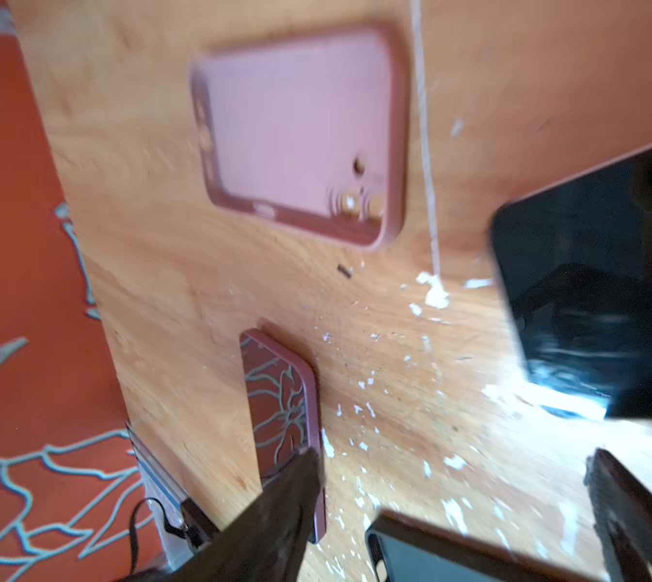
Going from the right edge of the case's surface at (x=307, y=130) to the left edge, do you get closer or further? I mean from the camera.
Further
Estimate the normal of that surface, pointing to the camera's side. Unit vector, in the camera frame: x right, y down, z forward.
[-0.78, 0.25, -0.57]
